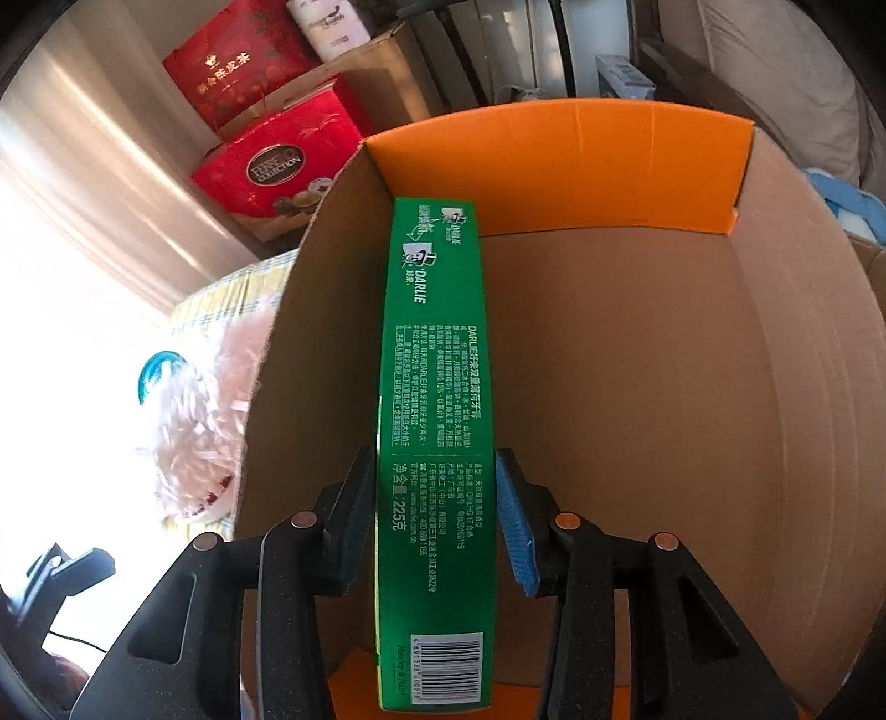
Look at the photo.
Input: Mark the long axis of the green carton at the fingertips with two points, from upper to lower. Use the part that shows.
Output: (434, 198) and (438, 711)
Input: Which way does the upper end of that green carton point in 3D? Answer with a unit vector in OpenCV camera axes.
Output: [-0.02, -0.93, 0.38]
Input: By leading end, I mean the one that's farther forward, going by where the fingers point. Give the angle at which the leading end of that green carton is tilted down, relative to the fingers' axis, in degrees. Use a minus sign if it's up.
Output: -54
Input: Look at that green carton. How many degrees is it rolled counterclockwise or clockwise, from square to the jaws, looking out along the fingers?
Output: 1 deg counterclockwise
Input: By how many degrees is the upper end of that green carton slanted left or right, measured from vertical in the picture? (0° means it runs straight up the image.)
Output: 0 deg
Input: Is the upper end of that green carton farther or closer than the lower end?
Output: farther
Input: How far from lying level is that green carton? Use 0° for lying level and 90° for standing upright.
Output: 0 deg
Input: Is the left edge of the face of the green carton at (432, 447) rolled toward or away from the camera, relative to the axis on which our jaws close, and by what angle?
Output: 2 deg toward
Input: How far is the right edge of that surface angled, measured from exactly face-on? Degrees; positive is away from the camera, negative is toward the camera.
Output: 2
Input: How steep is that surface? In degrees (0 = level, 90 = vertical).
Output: 22 deg
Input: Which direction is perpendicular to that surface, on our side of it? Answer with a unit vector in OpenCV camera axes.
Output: [0.06, -0.38, -0.92]
